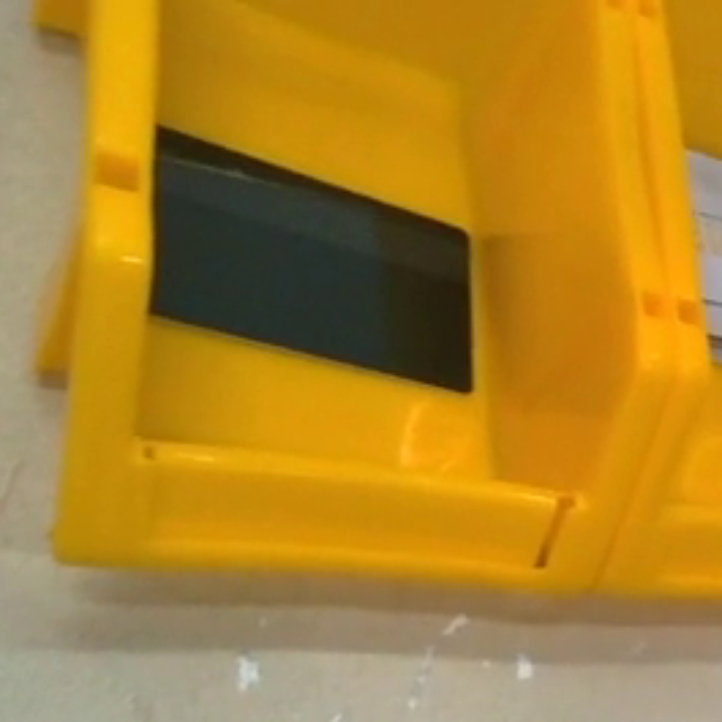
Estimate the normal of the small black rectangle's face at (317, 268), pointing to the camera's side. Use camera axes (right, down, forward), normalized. x=0.34, y=-0.44, z=-0.83
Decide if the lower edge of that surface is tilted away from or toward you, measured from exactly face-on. Toward.
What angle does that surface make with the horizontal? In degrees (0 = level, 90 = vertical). 1 degree.
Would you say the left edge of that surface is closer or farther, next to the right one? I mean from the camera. Closer.
